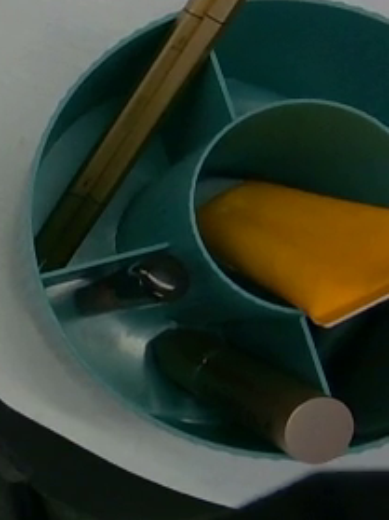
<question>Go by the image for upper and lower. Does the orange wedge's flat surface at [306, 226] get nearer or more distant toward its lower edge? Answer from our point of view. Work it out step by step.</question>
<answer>Normal (right, down, forward): [-0.38, -0.75, -0.53]
Result: nearer</answer>
